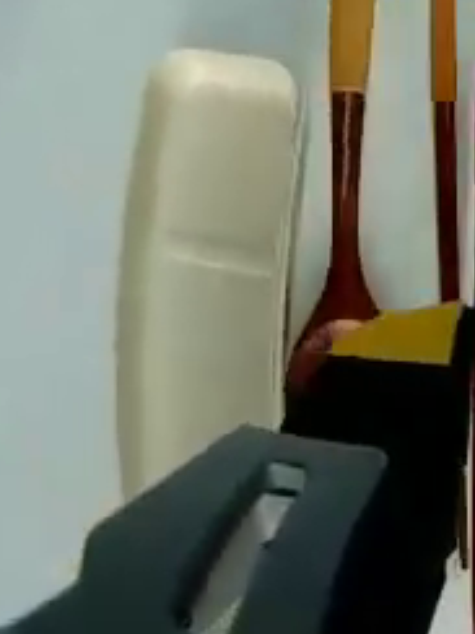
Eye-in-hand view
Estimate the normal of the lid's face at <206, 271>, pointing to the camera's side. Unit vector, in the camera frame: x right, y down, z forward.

x=-0.25, y=0.11, z=-0.96

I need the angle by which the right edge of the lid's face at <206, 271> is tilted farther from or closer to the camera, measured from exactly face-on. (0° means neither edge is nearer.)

18 deg closer.

